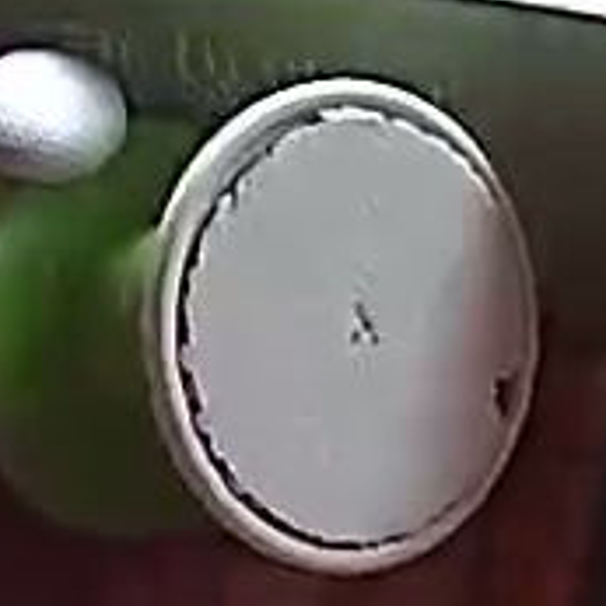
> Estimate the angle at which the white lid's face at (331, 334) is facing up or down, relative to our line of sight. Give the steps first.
Normal (right, down, forward): (0.59, -0.01, -0.80)
Result: 0°
